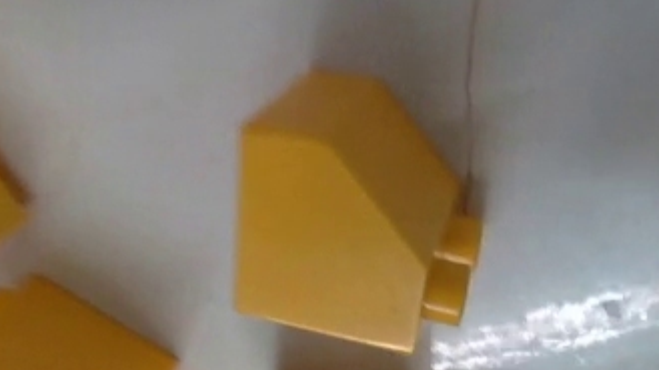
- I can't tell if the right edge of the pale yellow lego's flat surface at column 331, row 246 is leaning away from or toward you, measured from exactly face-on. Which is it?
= Toward me.
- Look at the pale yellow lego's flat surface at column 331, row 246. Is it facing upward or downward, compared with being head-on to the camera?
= Downward.
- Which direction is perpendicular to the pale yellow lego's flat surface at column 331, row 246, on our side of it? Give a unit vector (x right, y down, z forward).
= [-0.28, 0.37, -0.89]
